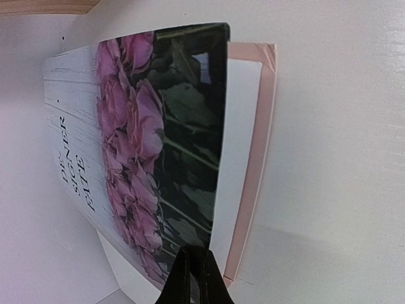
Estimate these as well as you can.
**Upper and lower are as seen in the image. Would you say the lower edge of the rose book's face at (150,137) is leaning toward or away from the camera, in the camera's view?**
away

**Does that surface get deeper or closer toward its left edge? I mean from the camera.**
deeper

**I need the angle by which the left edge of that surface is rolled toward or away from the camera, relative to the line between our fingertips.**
away by 39 deg

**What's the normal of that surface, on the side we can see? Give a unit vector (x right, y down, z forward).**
x=-0.61, y=0.27, z=-0.75

